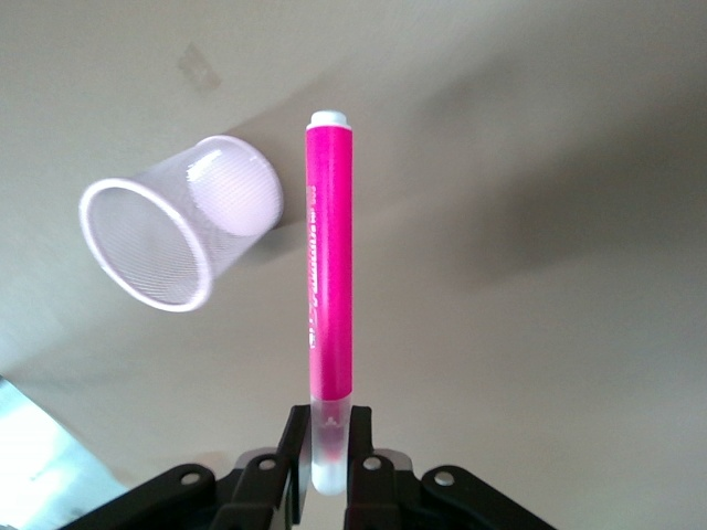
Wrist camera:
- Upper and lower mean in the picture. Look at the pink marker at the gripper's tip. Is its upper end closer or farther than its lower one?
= Closer
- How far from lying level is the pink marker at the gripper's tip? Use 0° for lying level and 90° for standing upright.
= 19°
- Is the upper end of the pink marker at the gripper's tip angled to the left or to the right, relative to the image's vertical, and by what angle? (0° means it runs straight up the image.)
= 1° to the left
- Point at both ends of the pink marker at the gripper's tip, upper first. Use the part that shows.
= 326,110 and 332,494
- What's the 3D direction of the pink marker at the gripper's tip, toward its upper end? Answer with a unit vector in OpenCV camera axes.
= x=0.00, y=-0.97, z=-0.23
